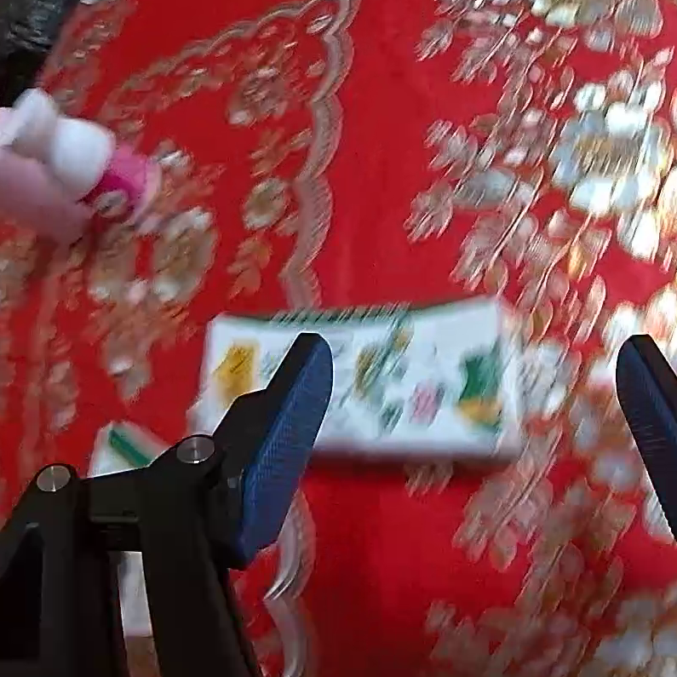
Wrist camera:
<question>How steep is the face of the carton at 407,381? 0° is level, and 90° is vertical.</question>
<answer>2°.</answer>
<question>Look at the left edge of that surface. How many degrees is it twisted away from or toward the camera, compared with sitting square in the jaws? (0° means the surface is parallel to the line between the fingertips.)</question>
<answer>17° away from the camera.</answer>
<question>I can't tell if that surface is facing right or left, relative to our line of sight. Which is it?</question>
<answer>Left.</answer>
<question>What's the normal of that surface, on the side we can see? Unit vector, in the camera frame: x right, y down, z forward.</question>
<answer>(-0.50, -0.19, -0.85)</answer>
